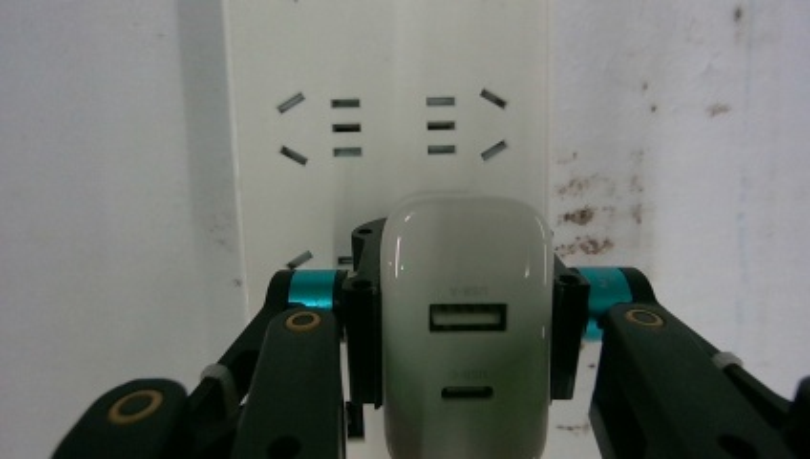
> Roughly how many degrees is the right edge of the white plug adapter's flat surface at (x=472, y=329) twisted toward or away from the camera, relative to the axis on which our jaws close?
1° toward
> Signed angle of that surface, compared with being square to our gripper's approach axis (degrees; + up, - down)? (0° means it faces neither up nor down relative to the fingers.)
13
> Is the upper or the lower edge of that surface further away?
lower
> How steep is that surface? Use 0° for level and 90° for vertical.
4°
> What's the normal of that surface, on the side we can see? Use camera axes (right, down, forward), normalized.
x=-0.01, y=0.08, z=-1.00
